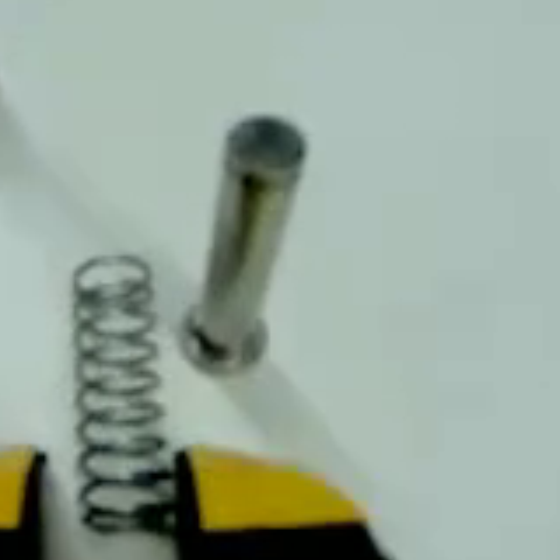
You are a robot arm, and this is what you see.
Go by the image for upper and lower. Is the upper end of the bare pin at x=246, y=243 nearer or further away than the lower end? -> Nearer
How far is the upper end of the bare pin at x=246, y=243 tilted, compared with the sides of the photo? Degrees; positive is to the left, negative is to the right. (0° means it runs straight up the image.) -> -12
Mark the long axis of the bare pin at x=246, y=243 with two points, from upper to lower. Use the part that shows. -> x=273, y=116 and x=216, y=370
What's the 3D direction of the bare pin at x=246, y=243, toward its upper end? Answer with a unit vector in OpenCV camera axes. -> [0.16, -0.53, -0.83]
